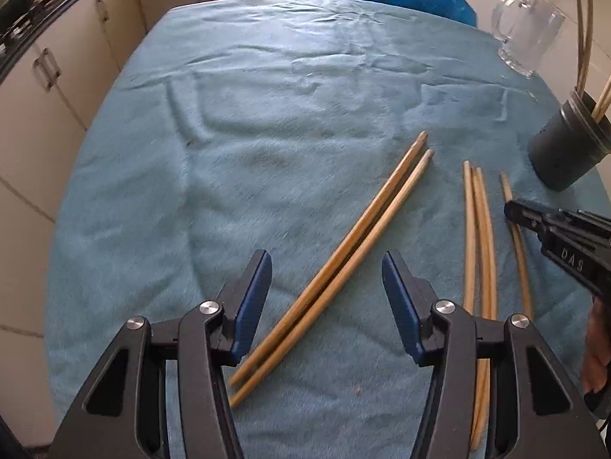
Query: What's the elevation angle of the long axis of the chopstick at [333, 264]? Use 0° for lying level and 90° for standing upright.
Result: 0 degrees
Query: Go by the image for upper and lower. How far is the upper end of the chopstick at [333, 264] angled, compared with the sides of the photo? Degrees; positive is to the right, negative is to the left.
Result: 38
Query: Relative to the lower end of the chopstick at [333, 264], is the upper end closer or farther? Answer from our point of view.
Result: farther
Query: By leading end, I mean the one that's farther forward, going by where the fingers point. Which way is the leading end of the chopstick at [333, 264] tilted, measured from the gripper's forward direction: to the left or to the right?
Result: to the right
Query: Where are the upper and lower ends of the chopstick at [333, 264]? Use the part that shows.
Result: [426, 132] and [231, 385]
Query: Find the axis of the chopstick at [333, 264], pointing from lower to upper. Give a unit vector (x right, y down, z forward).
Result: (0.62, -0.73, 0.29)
